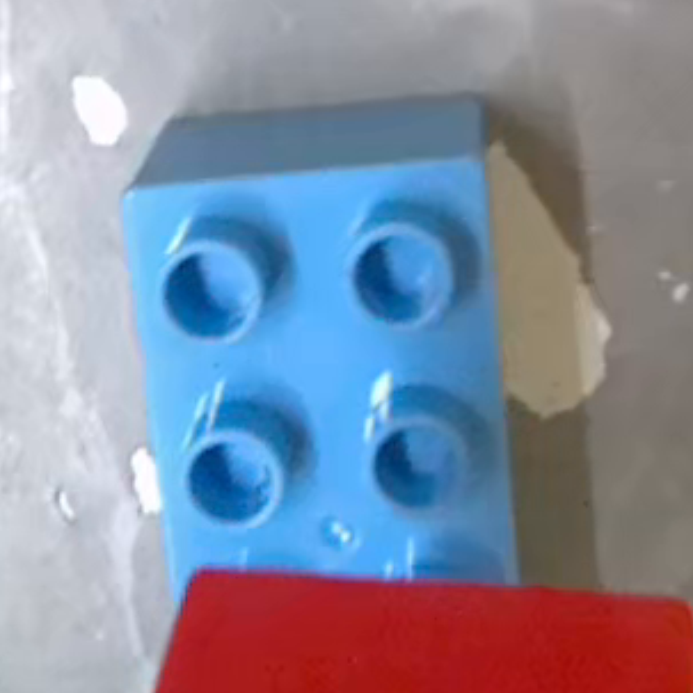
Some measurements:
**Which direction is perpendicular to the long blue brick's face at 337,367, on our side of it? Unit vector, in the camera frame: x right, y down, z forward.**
(-0.06, 0.38, -0.93)

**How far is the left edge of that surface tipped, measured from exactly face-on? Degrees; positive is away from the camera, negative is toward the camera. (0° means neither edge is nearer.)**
4

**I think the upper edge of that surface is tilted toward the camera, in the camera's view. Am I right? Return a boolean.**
True

